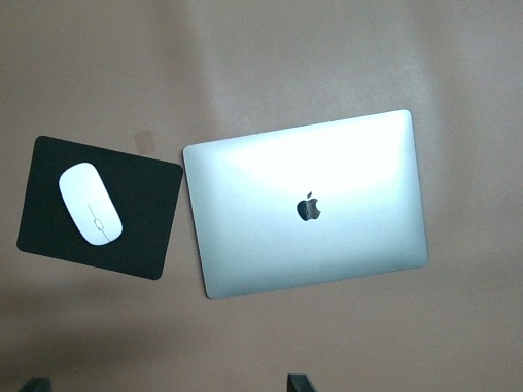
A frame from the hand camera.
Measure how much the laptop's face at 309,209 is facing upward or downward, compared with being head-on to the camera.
2 degrees downward

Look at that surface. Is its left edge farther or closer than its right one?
closer

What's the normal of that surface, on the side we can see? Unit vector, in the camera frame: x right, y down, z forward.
[0.14, -0.01, -0.99]

